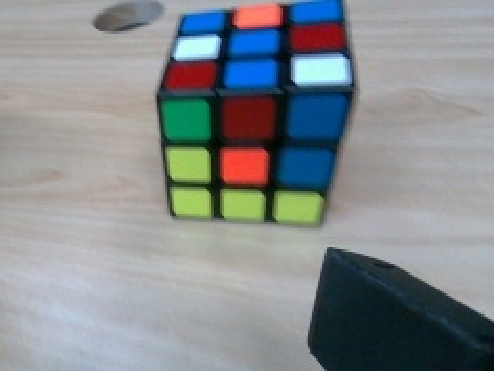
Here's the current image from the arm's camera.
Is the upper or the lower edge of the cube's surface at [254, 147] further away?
the lower edge

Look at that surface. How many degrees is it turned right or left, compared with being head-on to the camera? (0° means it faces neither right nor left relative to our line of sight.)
4 deg left

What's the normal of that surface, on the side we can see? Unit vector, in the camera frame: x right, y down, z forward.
[-0.07, 0.67, -0.74]

